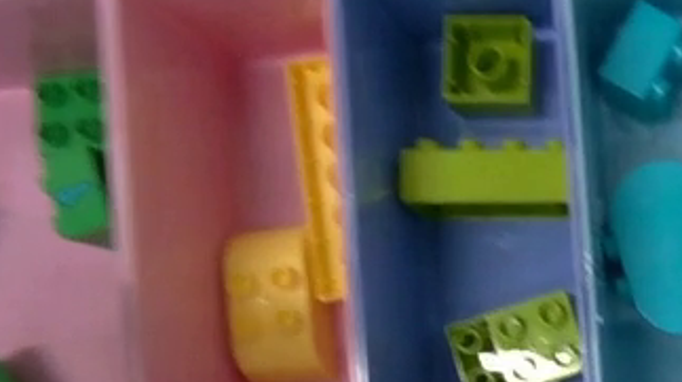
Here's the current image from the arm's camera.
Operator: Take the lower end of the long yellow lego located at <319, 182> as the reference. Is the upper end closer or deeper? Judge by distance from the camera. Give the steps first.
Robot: Ends: upper <307, 57>; lower <331, 301>
Axis, lower to upper (right, down, forward): x=-0.06, y=-0.94, z=0.34
Result: deeper
